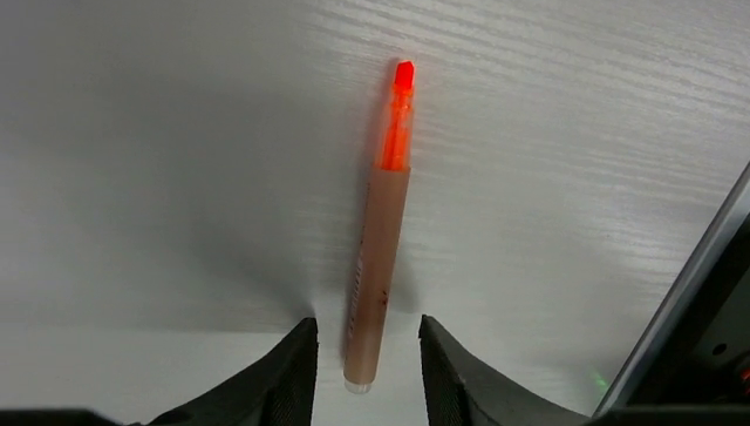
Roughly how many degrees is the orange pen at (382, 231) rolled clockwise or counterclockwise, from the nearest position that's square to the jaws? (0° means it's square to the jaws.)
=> Clockwise by 9 degrees
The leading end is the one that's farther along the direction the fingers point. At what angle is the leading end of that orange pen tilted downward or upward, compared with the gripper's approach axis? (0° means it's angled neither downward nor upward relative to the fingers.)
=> Upward by 67 degrees
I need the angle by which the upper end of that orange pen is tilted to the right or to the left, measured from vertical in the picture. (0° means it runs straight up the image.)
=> To the right by 9 degrees
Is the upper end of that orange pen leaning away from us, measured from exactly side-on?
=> No
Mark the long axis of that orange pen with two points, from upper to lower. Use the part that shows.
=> (410, 61) and (355, 392)
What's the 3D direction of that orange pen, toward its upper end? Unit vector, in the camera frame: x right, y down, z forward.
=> x=0.15, y=-0.93, z=-0.34
